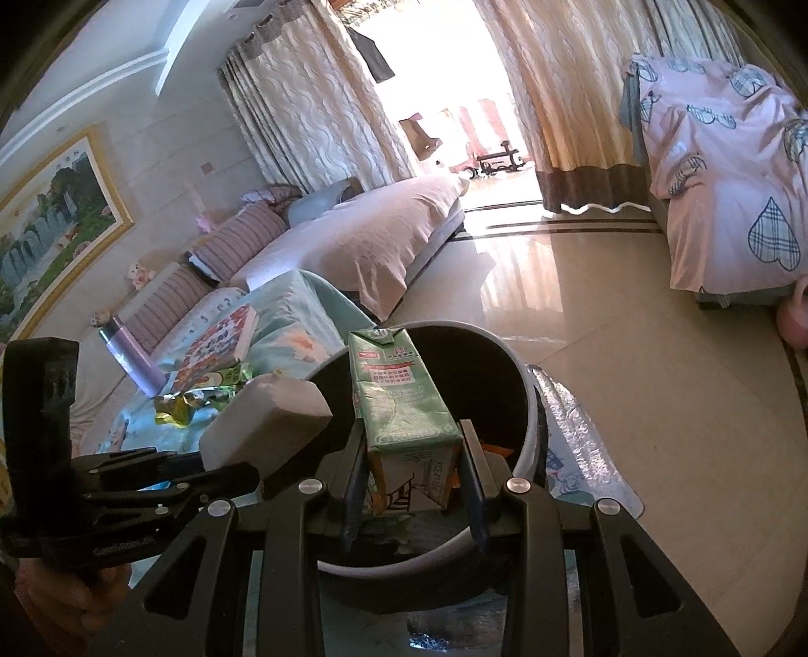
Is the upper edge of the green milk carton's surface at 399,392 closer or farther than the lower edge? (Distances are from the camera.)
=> Farther
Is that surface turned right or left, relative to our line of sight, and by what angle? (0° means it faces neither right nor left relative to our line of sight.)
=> Left by 2°
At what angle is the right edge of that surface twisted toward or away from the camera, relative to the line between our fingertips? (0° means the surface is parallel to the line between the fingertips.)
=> 0°
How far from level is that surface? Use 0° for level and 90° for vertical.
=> 23°
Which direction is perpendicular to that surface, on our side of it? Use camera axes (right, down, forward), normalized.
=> (-0.01, -0.91, -0.42)
